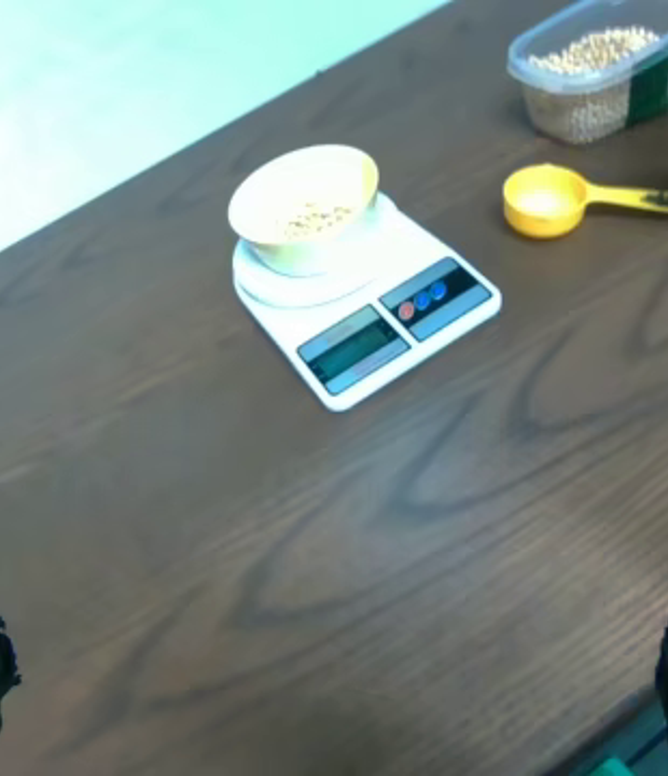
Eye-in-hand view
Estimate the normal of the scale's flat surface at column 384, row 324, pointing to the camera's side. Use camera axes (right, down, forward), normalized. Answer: (-0.20, -0.57, -0.80)
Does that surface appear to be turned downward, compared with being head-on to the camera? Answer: No
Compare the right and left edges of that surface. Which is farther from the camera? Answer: Left
